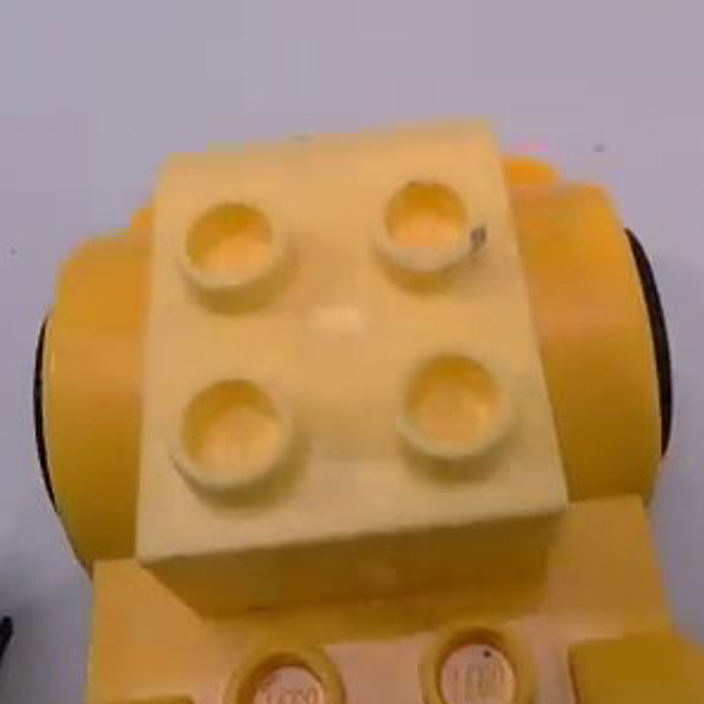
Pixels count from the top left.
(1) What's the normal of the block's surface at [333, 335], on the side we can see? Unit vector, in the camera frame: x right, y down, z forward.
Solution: [-0.10, -0.40, -0.91]
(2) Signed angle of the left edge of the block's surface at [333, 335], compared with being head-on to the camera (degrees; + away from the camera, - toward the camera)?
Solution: 8
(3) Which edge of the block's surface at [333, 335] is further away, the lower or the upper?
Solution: upper
